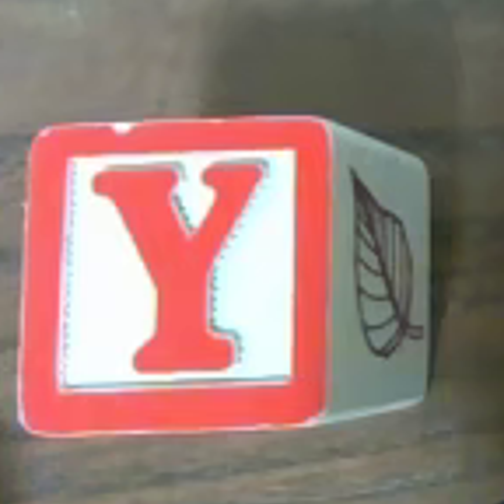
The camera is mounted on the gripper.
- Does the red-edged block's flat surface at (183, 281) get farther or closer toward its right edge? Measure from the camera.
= Closer.
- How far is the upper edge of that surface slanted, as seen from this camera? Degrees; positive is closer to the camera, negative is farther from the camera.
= -3
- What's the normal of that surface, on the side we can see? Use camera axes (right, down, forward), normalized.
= x=-0.43, y=-0.07, z=-0.90
